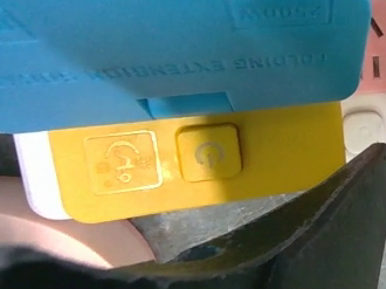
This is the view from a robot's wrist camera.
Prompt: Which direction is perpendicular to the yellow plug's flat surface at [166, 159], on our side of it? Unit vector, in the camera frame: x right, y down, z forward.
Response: x=-0.14, y=0.33, z=-0.94

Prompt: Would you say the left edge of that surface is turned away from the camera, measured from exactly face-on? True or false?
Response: True.

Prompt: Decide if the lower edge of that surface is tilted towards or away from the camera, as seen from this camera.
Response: Away.

